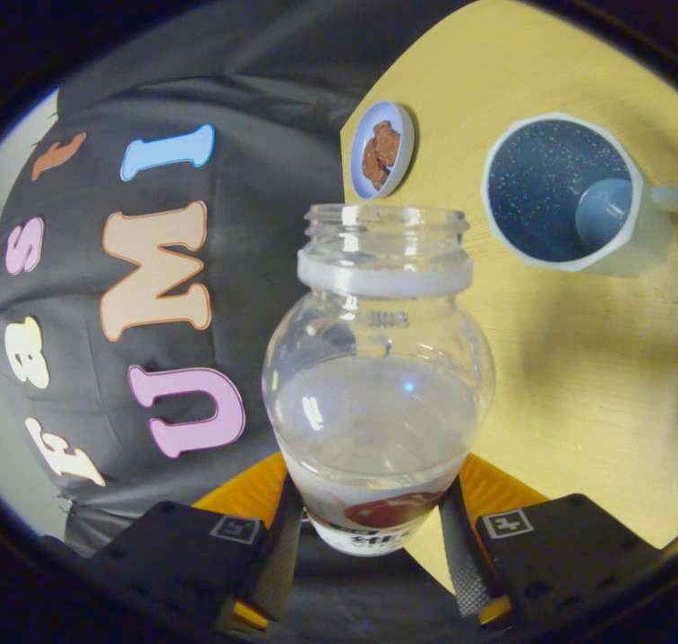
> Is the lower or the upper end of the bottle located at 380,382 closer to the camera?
upper
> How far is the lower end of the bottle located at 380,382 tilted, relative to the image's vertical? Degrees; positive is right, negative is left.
-5
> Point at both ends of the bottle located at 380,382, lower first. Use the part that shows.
362,556 and 394,205
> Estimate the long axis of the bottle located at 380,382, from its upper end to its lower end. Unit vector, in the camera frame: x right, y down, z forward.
x=-0.05, y=0.99, z=0.12
